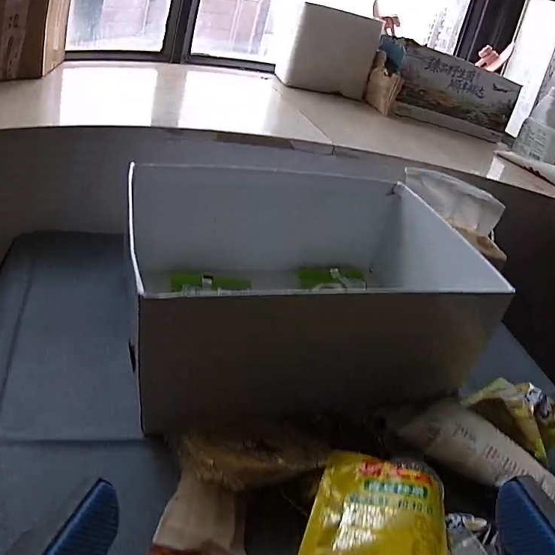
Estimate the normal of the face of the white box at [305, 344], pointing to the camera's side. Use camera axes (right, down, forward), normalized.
(0.29, 0.56, -0.78)
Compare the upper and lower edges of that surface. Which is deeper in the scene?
lower
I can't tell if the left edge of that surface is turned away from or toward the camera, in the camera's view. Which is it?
toward
